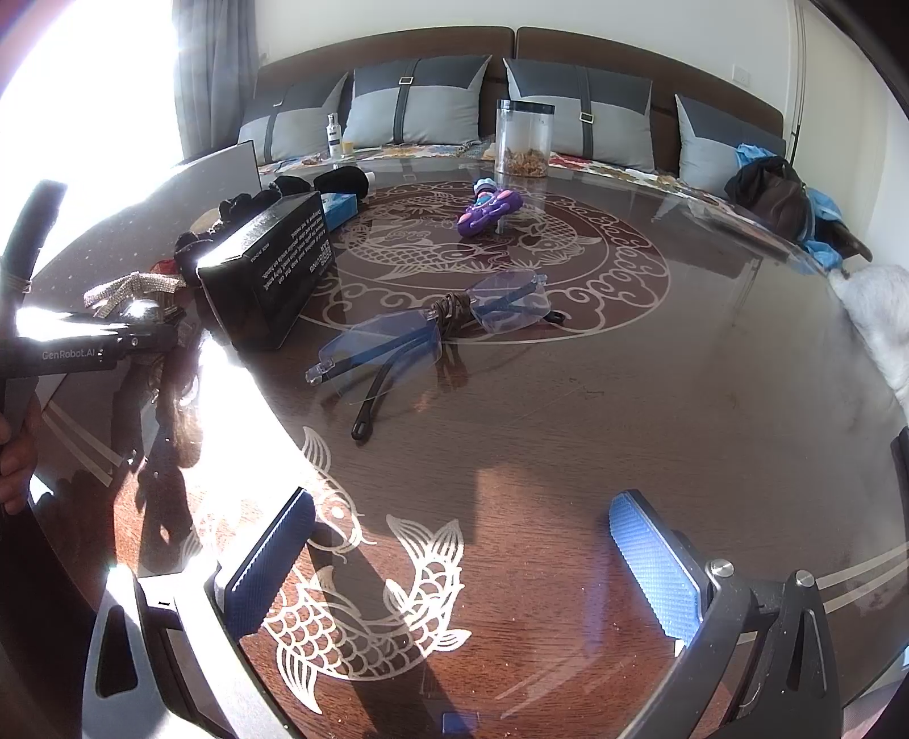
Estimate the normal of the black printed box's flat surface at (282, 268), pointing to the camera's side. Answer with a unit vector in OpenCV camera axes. x=1.00, y=0.01, z=-0.07
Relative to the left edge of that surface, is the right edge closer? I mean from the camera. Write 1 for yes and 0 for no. 0
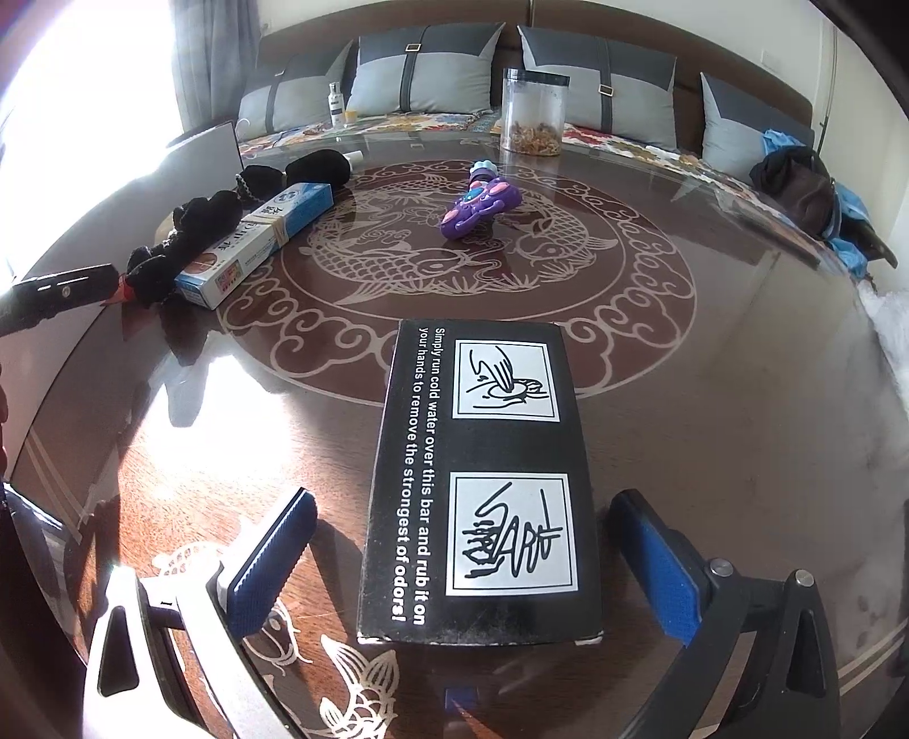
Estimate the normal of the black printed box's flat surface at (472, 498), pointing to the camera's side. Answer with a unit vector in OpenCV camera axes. x=-0.01, y=-0.64, z=-0.77
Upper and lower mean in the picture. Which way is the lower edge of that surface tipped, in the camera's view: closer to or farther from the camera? closer
